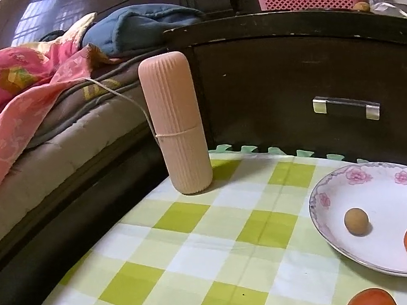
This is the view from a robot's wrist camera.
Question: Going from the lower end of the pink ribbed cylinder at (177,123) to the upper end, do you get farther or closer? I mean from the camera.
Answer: Closer.

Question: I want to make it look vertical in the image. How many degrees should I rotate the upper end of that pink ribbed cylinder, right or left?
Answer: Turn it right by 15 degrees.

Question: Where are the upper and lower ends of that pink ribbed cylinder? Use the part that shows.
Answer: (159,54) and (196,193)

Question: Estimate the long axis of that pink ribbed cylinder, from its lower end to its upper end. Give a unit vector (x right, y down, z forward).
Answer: [-0.21, -0.89, -0.41]

